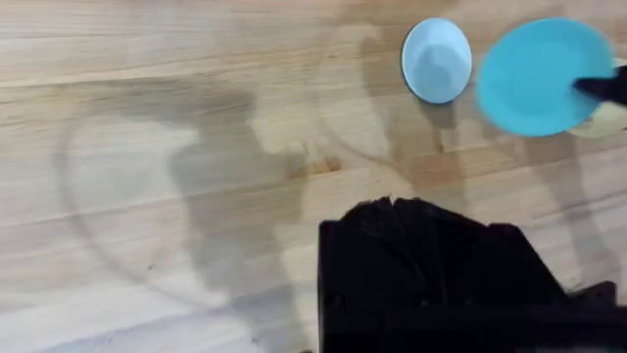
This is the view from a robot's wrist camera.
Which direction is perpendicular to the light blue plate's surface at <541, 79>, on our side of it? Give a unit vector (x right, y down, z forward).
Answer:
(-0.38, 0.33, -0.87)
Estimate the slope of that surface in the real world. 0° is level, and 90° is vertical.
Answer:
43 degrees.
